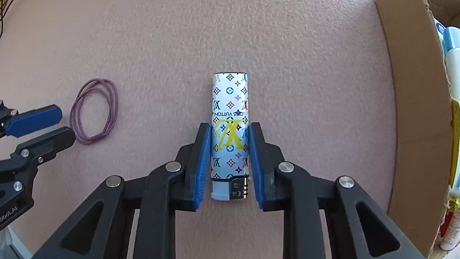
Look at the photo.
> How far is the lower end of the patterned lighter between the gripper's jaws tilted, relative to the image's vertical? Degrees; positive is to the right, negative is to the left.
2
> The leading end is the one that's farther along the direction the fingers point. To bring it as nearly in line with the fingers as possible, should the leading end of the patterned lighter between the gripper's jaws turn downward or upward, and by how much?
Turn it 57 degrees downward
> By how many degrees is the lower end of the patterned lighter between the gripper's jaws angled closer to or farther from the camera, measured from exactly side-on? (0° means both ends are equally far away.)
1 degree closer to the camera
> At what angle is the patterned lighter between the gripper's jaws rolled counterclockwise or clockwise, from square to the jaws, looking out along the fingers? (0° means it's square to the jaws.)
3 degrees counterclockwise
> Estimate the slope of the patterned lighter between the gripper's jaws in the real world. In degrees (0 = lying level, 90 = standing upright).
1 degree
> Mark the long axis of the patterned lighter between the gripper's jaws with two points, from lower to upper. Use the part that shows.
(232, 200) and (227, 72)
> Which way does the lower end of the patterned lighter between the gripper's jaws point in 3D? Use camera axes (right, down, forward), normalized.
(0.04, 1.00, -0.06)
